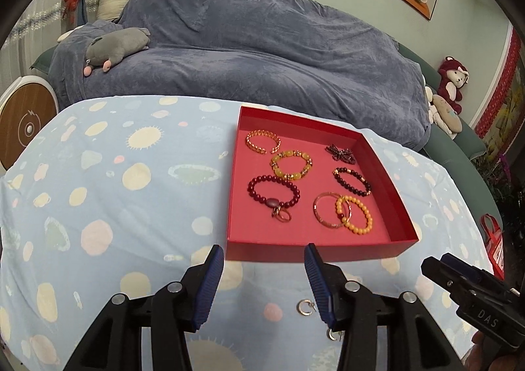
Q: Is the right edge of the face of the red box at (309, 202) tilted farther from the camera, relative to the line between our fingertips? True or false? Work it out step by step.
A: Normal (right, down, forward): x=0.20, y=-0.65, z=-0.73
Line between the fingertips: x=1.00, y=0.01, z=0.01
Result: True.
